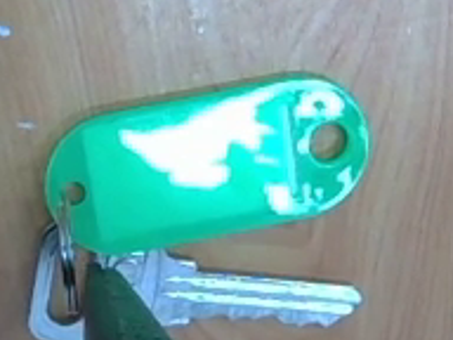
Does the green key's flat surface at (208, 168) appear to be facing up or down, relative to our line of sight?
down
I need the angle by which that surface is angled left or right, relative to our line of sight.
14° right
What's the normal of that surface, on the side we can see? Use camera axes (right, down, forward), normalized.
(0.25, 0.31, -0.92)
